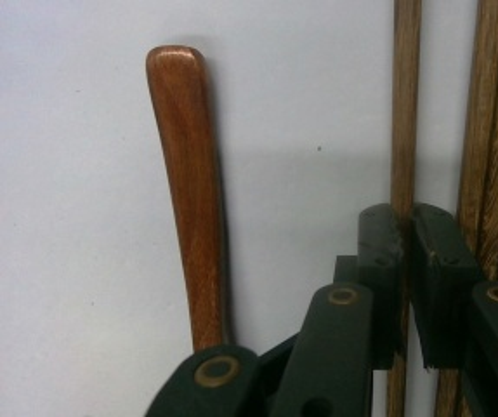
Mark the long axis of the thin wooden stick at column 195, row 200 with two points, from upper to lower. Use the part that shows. column 177, row 47 and column 212, row 346
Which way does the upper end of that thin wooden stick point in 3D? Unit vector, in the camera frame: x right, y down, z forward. (-0.08, -0.98, -0.20)
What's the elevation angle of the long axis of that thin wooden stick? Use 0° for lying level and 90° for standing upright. 1 deg
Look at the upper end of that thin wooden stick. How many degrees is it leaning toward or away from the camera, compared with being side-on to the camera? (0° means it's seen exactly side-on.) 11 deg toward
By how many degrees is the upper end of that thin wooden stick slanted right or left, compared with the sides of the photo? 7 deg left
